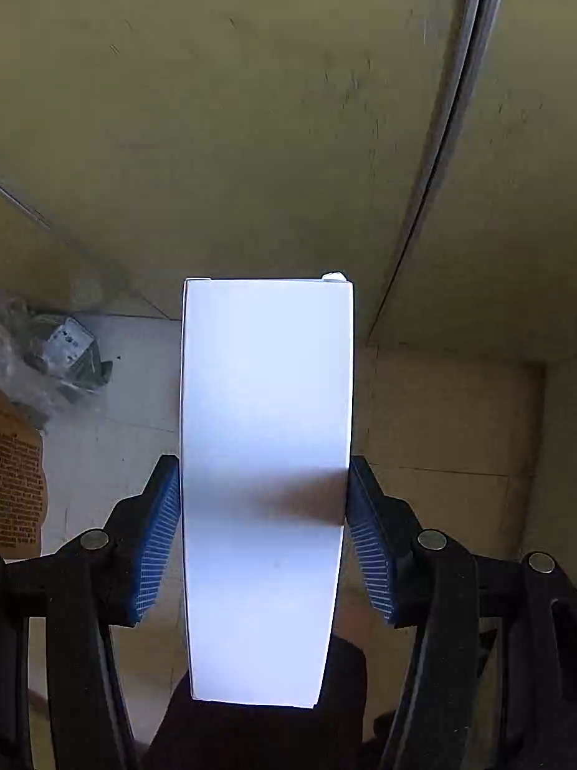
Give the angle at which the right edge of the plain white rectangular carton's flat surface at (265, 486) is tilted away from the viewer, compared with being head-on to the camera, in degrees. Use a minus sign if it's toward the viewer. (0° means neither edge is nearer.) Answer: 0
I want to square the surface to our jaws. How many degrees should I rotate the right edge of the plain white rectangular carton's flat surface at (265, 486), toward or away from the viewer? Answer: turn it 1 degree away from the viewer
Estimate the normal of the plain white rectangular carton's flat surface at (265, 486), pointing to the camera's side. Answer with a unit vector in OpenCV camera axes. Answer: [0.06, -0.03, -1.00]
